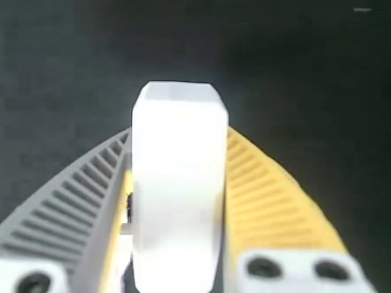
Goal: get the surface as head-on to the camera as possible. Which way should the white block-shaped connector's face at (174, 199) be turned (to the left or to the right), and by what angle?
0°
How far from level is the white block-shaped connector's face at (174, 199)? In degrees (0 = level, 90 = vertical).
10°
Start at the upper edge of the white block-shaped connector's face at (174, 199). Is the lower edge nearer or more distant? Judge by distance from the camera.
more distant
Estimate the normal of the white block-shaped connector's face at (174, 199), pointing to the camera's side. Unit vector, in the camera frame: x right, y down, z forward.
(0.06, 0.28, -0.96)
